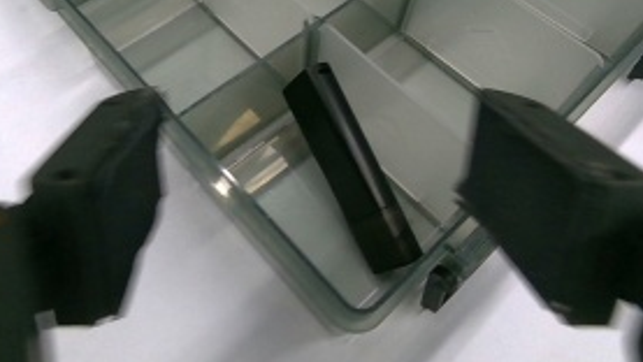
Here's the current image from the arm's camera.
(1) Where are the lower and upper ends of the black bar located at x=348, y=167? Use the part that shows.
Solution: x=398, y=267 and x=300, y=72
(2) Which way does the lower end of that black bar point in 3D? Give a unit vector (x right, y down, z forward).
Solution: [0.44, 0.90, -0.05]
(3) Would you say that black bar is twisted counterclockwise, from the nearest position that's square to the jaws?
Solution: yes
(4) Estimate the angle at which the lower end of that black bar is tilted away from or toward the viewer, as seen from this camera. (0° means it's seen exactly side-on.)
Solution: 3° toward
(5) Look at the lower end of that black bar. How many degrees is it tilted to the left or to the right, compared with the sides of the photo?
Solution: 27° right
